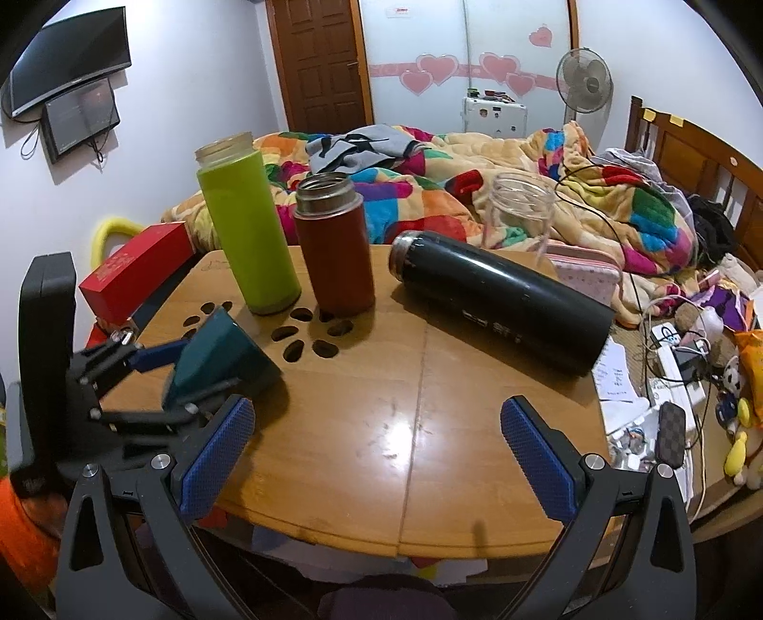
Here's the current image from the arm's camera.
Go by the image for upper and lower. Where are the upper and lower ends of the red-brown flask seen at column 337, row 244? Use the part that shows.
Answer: column 323, row 172 and column 351, row 316
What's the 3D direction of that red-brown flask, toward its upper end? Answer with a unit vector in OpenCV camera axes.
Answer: [-0.08, -0.74, -0.67]
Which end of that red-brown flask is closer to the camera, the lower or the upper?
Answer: upper
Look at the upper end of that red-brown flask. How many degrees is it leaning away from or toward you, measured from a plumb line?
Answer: 2 degrees away
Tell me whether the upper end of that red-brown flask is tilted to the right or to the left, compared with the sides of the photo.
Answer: left
